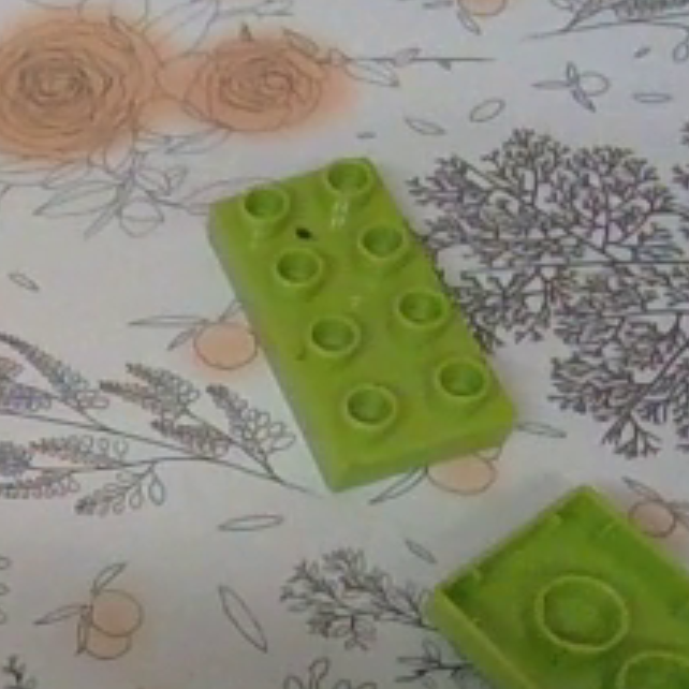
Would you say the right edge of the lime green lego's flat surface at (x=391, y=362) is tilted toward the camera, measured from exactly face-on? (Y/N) N
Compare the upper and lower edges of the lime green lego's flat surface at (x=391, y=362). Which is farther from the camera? upper
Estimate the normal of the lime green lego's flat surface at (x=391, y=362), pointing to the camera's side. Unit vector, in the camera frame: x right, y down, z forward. (0.11, -0.55, -0.83)
